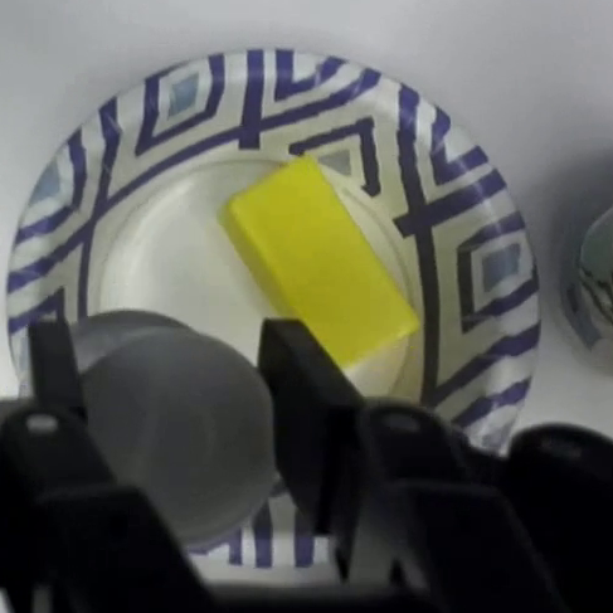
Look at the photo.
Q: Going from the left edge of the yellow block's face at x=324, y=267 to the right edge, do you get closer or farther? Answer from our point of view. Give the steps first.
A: Normal (right, down, forward): x=0.14, y=-0.03, z=-0.99
Result: Farther.
